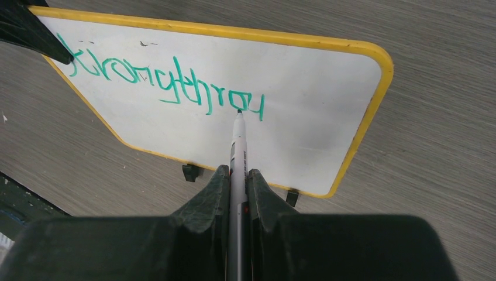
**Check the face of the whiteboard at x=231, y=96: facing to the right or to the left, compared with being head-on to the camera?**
Left.

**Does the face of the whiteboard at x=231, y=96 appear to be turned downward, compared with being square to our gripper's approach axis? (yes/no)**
Yes.

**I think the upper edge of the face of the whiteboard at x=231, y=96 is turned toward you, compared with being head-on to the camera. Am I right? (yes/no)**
Yes.

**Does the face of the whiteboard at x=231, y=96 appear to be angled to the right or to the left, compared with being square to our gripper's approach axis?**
Left.

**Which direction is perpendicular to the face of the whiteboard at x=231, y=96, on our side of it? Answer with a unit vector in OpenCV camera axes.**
x=-0.31, y=0.81, z=-0.51

